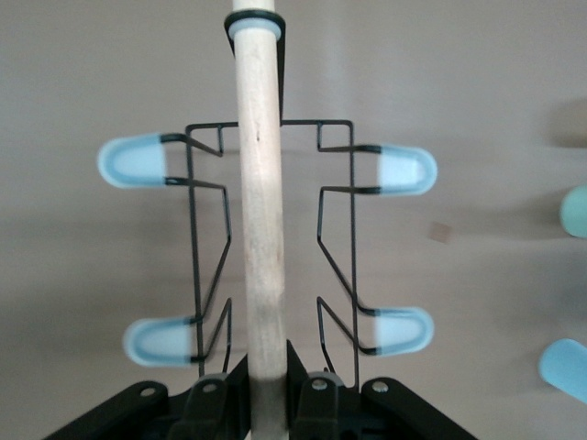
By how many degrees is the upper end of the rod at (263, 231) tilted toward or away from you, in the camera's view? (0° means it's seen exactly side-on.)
7 degrees toward
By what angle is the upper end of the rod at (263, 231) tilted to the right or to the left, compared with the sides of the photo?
2 degrees left
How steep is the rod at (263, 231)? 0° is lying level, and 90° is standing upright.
6 degrees
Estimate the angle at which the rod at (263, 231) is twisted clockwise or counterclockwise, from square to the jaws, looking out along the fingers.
1 degree CCW
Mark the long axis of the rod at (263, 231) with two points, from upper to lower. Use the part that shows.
(255, 28) and (272, 439)
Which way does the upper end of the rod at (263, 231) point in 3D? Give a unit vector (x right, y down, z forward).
x=-0.03, y=-1.00, z=-0.05
